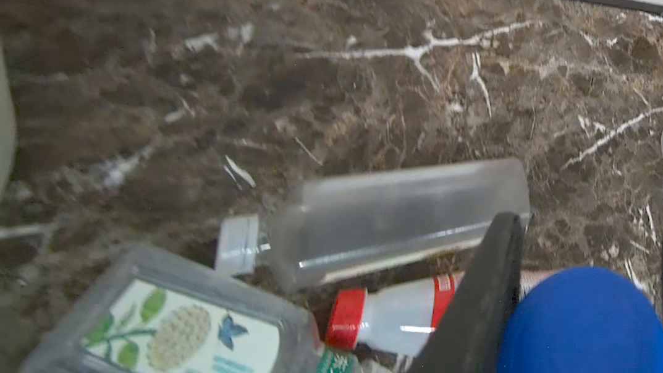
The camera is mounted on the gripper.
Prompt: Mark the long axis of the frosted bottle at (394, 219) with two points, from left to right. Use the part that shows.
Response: (214, 268) and (527, 182)

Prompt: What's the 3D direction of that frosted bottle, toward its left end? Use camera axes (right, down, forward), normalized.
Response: (-0.98, 0.10, -0.17)

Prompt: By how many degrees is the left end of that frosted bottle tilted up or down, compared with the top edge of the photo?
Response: 15° down.

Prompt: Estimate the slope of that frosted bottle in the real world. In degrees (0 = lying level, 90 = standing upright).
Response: 2°.

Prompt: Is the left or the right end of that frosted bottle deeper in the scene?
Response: Right.

